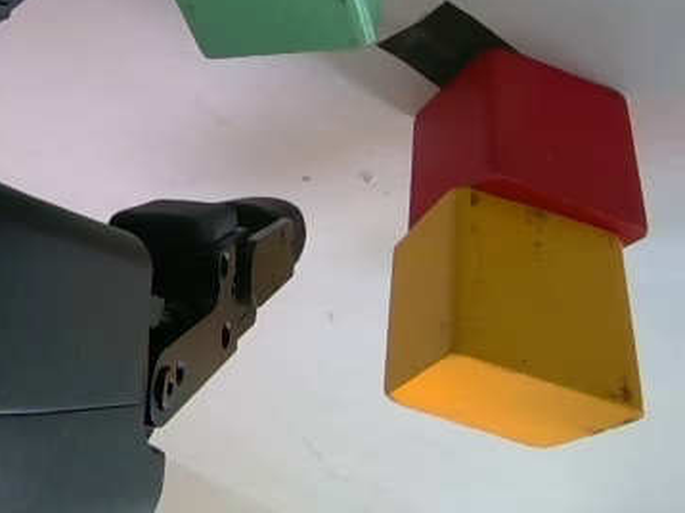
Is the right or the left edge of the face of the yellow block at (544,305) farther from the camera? Right
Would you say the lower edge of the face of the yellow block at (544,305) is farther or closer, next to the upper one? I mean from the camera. Closer
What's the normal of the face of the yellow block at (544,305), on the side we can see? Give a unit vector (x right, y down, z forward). [0.35, -0.35, -0.87]
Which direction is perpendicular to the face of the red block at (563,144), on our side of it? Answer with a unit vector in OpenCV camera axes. [0.43, -0.37, -0.82]
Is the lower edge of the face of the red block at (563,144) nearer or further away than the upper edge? Nearer
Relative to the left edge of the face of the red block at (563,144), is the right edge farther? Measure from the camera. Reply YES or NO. YES
